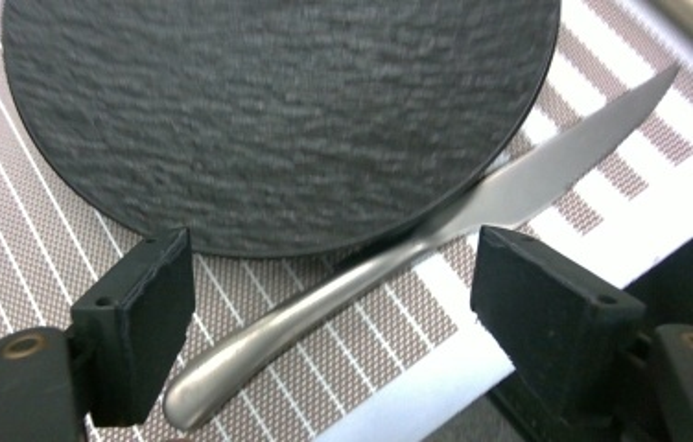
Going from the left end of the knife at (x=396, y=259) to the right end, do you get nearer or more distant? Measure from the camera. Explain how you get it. Ends: right (x=690, y=80); left (x=159, y=403)
Axis, left to right (right, down, forward): [0.85, -0.51, 0.17]
Result: more distant
